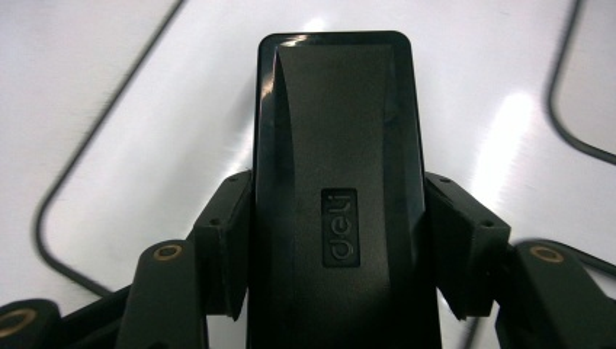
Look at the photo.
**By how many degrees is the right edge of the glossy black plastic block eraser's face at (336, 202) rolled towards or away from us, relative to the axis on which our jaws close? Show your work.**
Normal (right, down, forward): (0.01, -0.28, -0.96)
Line between the fingertips: (1.00, 0.00, 0.00)
Result: 1° away.

